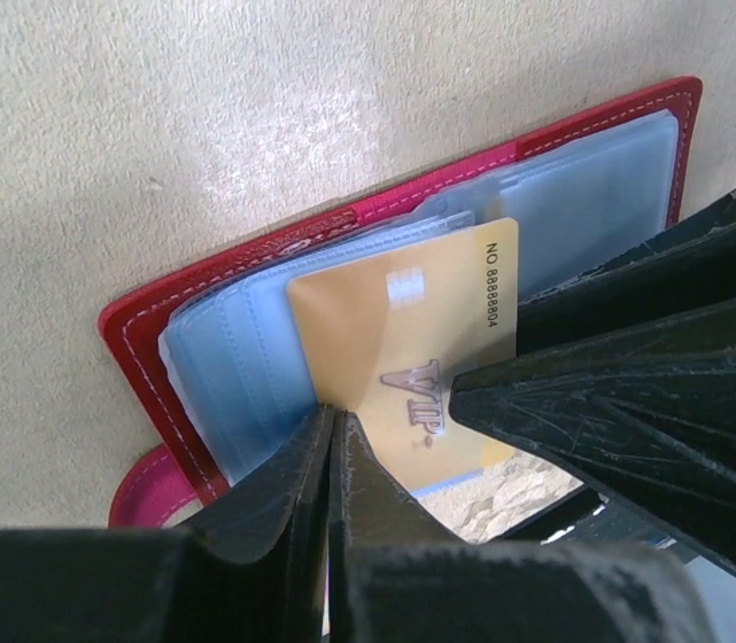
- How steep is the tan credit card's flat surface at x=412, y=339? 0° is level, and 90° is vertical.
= 12°
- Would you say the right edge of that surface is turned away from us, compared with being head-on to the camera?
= yes
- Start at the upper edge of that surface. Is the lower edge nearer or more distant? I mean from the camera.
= more distant
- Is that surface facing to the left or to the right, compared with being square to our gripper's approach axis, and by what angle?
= right by 14°
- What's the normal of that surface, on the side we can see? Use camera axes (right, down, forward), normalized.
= [0.25, 0.54, -0.81]
